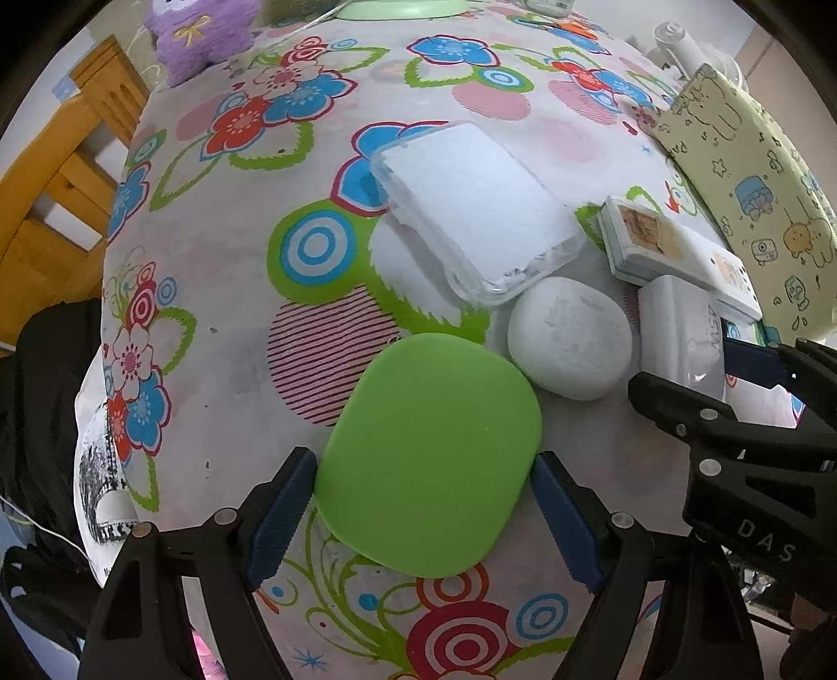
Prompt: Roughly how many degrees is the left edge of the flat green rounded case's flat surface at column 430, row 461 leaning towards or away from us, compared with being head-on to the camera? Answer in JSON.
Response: {"direction": "towards", "degrees": 2}

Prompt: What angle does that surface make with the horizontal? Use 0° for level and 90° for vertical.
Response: 5 degrees.

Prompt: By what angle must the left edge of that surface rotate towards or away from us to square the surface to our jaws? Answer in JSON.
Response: {"turn": "towards", "degrees": 1}

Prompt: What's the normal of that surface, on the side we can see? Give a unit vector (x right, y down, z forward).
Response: (-0.01, -0.33, -0.94)

